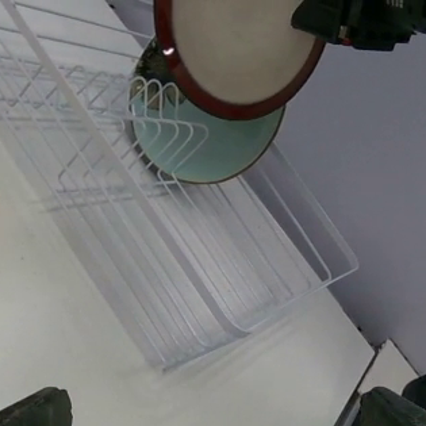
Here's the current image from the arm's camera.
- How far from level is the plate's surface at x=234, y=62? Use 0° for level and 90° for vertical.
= 81 deg.
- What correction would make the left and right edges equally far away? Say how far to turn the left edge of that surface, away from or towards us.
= Turn it towards us by 9 deg.
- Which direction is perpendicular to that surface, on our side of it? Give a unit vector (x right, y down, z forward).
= [-0.19, 0.27, -0.94]
